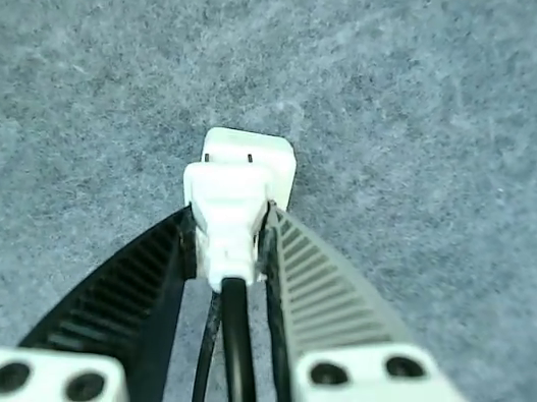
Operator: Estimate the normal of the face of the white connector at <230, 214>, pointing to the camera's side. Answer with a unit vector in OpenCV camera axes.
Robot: [0.06, -0.53, -0.85]
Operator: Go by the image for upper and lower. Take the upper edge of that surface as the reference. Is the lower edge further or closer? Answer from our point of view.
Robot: closer
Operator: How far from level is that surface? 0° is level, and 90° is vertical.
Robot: 59 degrees
